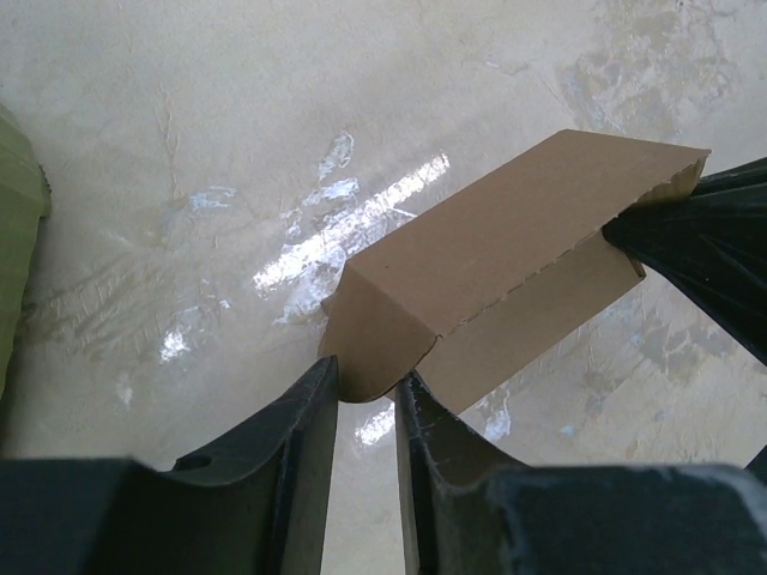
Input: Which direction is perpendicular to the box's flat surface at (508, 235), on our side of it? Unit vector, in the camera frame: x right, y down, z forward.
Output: (-0.27, -0.77, -0.58)
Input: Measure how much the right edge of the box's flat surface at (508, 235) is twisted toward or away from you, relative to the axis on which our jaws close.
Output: toward me by 16 degrees
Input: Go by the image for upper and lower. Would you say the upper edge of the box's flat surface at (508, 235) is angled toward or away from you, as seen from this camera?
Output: away from me
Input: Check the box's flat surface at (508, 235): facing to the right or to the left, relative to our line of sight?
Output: to the left
